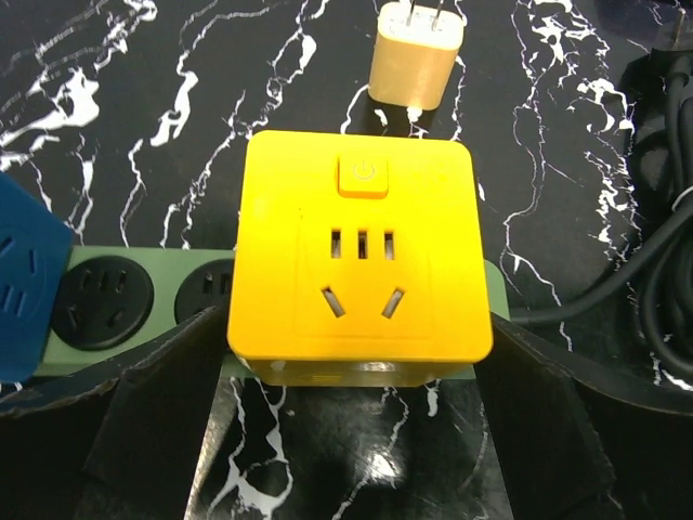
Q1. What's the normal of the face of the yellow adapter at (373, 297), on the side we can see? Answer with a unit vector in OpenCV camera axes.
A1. x=0.06, y=-0.32, z=-0.95

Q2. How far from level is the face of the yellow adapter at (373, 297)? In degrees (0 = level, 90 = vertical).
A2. 5°.

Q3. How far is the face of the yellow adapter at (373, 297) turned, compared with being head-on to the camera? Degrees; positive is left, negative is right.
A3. -7

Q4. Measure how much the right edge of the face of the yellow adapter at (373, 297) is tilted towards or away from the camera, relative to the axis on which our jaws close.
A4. 4° away.

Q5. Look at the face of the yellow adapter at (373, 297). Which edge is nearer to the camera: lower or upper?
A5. Lower.

